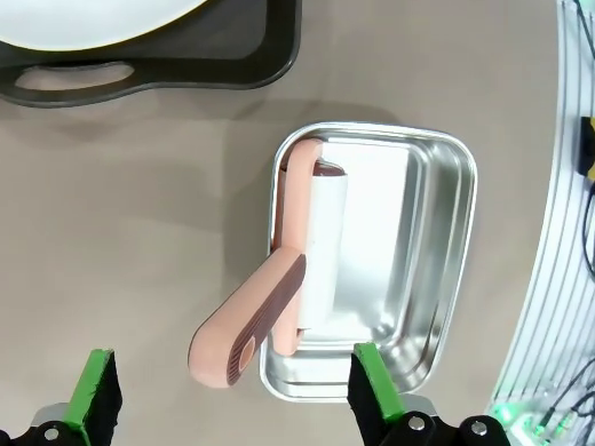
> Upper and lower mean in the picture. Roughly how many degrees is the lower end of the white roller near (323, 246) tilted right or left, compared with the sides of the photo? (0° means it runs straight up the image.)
left by 6 degrees
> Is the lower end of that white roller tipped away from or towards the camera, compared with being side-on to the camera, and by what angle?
away from the camera by 20 degrees
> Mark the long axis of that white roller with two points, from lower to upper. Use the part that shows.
(314, 330) and (331, 162)
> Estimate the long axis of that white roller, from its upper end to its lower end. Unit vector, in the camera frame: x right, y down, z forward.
[-0.07, 0.96, 0.27]
